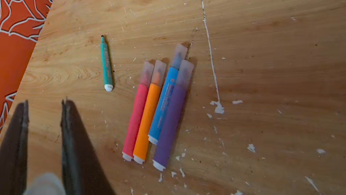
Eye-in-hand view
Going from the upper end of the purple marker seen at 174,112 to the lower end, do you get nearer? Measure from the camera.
Yes.
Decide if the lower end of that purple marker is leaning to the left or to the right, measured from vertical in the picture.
Left.
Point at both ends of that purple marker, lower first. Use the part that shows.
158,170 and 187,61
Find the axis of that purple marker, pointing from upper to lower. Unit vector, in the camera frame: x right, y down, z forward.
(-0.34, 0.92, -0.19)
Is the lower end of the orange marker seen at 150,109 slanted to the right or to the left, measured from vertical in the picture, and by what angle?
14 degrees left.
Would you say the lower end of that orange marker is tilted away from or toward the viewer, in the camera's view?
Toward.
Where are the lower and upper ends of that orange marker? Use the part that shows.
136,162 and 161,61
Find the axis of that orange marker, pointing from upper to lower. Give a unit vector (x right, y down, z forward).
(-0.29, 0.93, -0.24)
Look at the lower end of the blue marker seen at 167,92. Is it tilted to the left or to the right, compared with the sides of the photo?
Left.
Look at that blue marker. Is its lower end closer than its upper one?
Yes.
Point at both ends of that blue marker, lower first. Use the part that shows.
151,142 and 181,45
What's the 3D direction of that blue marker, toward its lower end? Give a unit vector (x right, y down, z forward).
(-0.36, 0.91, -0.19)
